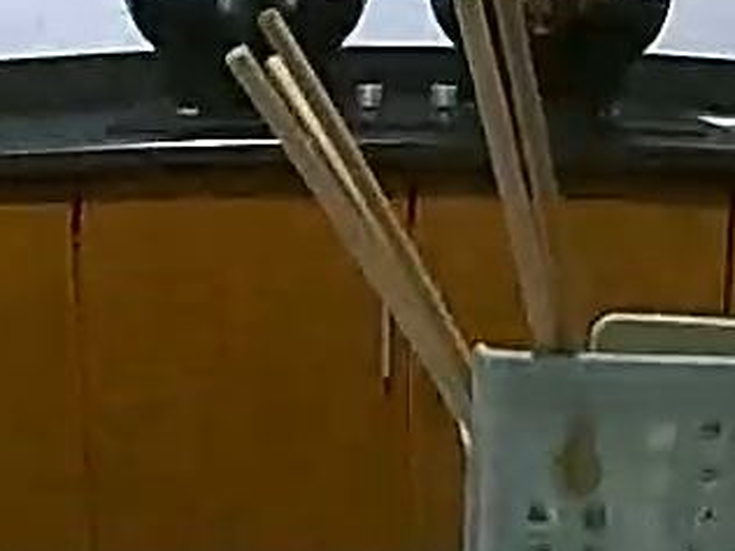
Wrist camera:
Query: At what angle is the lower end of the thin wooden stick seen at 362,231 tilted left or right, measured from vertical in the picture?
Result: 34 degrees right.
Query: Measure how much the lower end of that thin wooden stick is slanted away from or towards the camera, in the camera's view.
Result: 5 degrees towards.
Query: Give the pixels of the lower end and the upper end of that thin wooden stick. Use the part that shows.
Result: 485,420 and 236,46
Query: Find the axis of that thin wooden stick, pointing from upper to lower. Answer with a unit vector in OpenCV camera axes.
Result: x=0.55, y=0.84, z=-0.05
